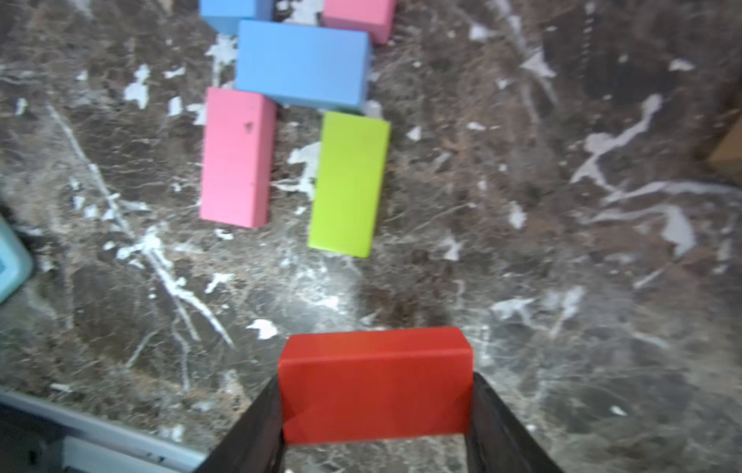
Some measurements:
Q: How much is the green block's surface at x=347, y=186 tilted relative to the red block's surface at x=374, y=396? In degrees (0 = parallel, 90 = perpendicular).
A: 8 degrees
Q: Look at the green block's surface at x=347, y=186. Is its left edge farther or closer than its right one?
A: farther
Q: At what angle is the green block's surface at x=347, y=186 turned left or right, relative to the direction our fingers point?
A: left by 5 degrees
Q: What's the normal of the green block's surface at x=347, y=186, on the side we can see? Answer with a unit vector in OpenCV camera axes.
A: x=-0.11, y=0.14, z=-0.98
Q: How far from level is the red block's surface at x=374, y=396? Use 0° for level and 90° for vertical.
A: 9 degrees
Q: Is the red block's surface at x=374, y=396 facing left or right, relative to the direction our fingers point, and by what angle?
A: right by 3 degrees
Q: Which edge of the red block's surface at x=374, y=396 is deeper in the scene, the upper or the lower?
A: lower
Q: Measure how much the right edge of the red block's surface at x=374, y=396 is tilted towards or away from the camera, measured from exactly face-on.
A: away by 2 degrees
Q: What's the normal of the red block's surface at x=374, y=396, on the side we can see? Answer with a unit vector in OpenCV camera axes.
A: x=0.02, y=0.14, z=-0.99
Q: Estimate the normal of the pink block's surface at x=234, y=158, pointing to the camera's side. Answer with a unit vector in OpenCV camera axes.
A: x=-0.14, y=0.13, z=-0.98
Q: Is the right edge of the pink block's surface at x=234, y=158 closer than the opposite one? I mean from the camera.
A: yes
